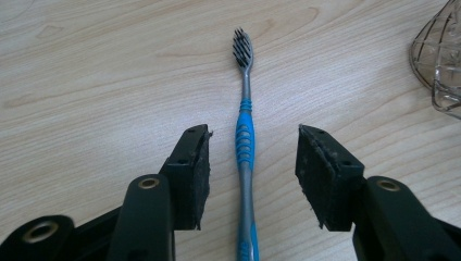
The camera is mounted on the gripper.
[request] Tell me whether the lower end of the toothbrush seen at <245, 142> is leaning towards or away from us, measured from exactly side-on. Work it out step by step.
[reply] Ends: lower <245, 260>; upper <245, 28>
Axis, upper to lower (right, down, forward): (-0.02, 0.93, -0.36)
Result: towards
